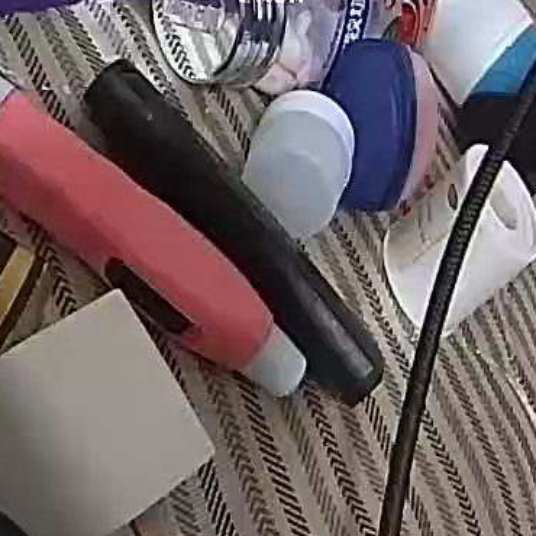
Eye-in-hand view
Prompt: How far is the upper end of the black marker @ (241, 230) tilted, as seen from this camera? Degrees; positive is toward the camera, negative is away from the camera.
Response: 3

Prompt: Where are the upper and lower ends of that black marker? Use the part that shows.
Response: (96, 76) and (371, 393)

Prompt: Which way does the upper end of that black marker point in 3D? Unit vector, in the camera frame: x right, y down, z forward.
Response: (-0.69, -0.72, -0.10)

